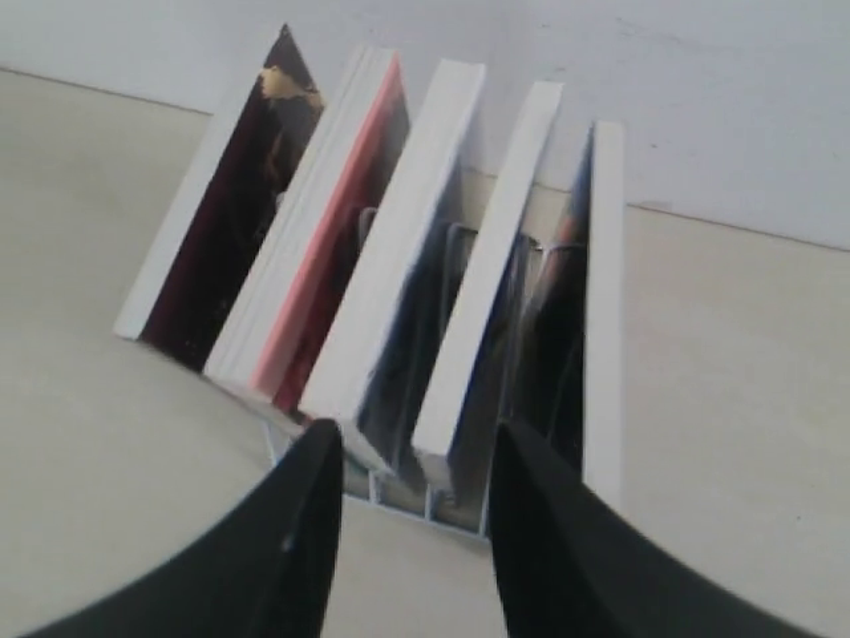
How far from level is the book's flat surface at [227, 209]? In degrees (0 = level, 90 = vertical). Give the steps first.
Normal (right, down, forward): x=0.94, y=0.16, z=-0.29
Up: x=-0.12, y=-0.37, z=-0.92
Result: 85 degrees.
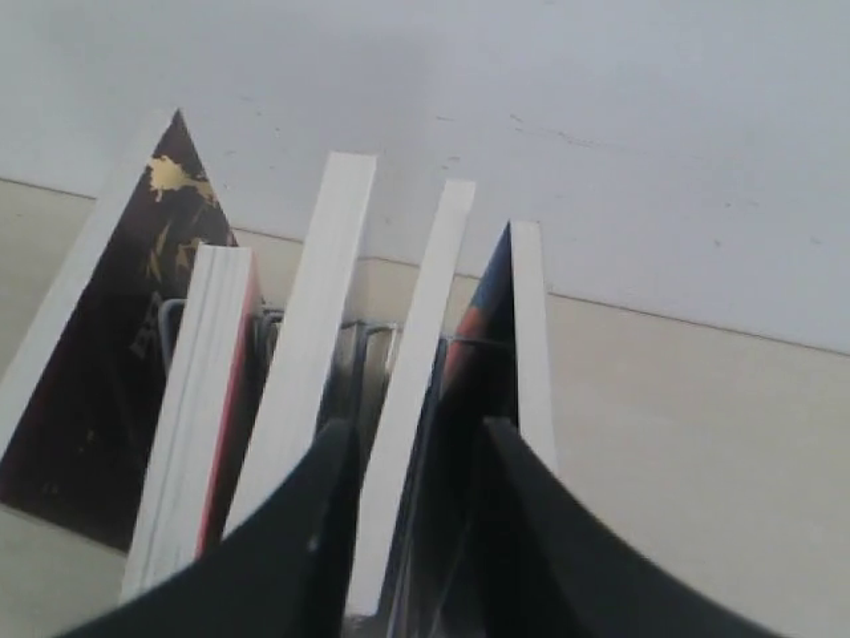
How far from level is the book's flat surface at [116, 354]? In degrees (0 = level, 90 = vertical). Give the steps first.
Normal (right, down, forward): x=0.99, y=0.13, z=-0.10
Up: x=0.04, y=-0.46, z=-0.89
Result: 86 degrees.
